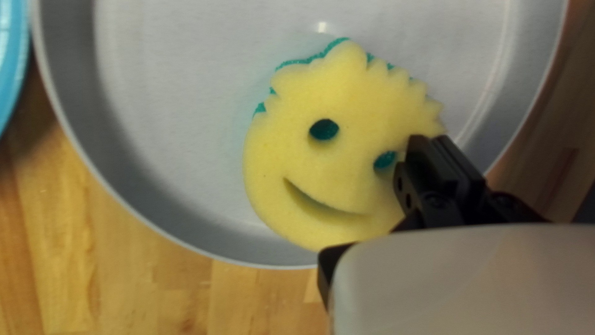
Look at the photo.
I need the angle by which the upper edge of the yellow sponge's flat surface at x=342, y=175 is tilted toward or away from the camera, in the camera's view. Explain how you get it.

Normal (right, down, forward): (0.03, 0.35, -0.93)
Result: 22 degrees toward

